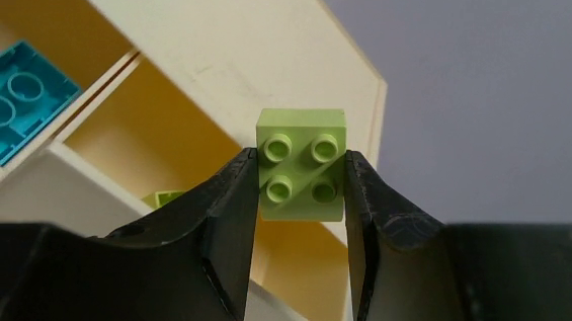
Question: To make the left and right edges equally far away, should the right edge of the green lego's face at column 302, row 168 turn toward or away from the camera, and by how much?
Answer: turn it 2° away from the camera

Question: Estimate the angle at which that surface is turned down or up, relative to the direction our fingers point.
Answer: 33° up

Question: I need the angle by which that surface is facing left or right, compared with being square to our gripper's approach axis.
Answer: 0°

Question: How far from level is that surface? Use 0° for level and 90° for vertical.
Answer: 68°

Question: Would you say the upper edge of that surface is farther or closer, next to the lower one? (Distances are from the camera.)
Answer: closer

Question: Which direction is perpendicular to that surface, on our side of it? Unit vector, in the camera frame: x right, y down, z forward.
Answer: x=-0.08, y=0.41, z=-0.91

